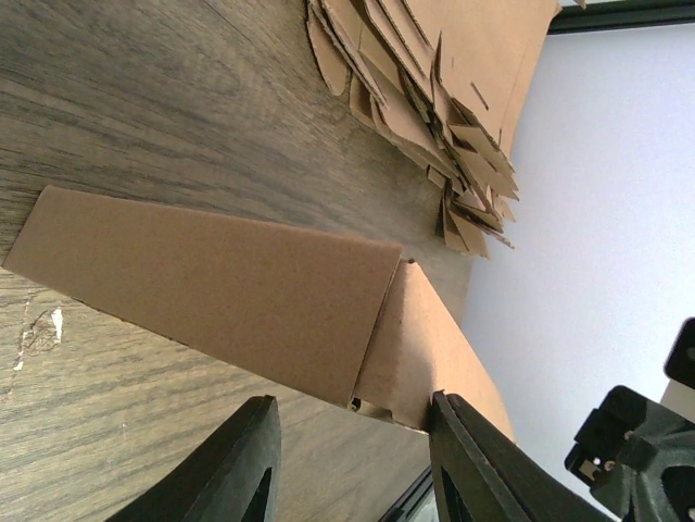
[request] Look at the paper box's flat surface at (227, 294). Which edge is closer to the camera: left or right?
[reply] Right
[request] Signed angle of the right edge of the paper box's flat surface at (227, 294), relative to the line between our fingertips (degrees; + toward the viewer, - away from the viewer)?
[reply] 23
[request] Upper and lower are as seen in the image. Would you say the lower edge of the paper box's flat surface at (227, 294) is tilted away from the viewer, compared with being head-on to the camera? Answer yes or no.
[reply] No
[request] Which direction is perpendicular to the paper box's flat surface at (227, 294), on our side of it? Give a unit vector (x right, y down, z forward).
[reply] [-0.41, -0.34, -0.85]
